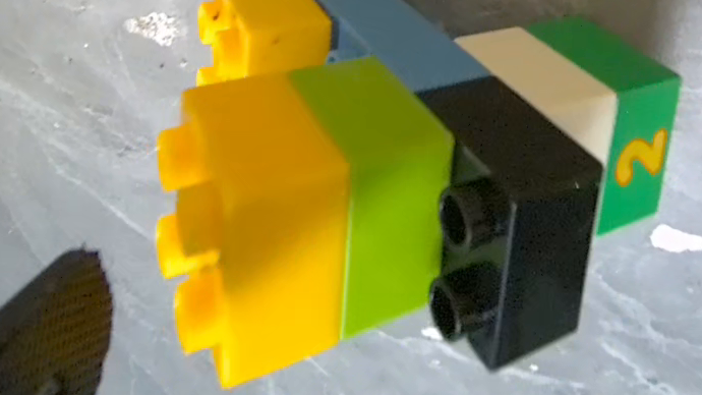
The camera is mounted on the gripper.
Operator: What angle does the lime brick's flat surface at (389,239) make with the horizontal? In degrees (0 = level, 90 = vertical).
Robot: 45°
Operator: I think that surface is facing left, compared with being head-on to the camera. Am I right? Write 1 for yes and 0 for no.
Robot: 0
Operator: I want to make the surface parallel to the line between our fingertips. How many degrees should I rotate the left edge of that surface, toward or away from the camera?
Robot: turn it 25° away from the camera
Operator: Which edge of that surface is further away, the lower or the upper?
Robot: lower
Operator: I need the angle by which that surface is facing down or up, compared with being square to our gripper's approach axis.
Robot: 13° up
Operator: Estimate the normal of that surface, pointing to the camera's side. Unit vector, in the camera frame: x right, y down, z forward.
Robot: [0.34, 0.54, -0.77]
